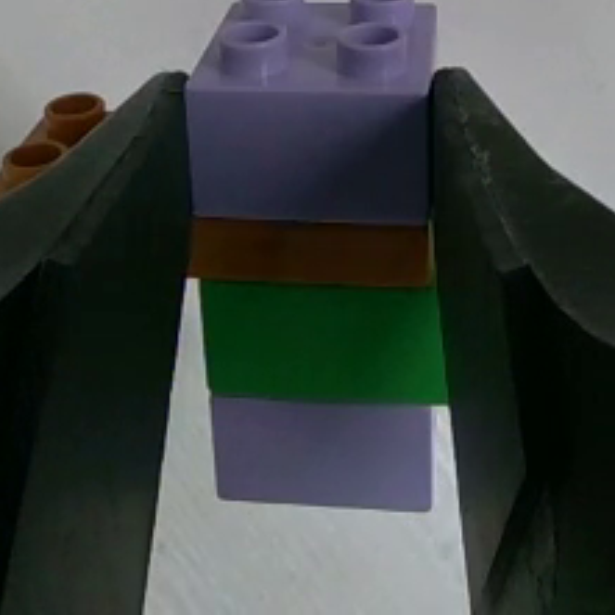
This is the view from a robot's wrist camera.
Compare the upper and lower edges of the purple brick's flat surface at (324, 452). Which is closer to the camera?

the upper edge

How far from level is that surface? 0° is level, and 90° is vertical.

43°

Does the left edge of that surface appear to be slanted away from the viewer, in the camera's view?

yes

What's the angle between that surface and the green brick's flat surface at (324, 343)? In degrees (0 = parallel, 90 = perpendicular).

0°

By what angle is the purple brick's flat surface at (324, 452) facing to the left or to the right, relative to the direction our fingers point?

to the left by 7°

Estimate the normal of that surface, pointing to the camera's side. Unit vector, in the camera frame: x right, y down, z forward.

[-0.14, 0.62, -0.77]

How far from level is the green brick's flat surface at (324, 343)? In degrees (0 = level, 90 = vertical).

43°

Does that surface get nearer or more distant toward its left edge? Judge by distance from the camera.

more distant

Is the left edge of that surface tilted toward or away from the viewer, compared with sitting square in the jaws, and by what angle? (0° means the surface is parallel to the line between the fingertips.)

away from the viewer by 5°

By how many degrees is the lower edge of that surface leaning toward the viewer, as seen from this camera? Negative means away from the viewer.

-40

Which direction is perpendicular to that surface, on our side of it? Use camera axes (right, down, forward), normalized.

[-0.13, 0.62, -0.77]

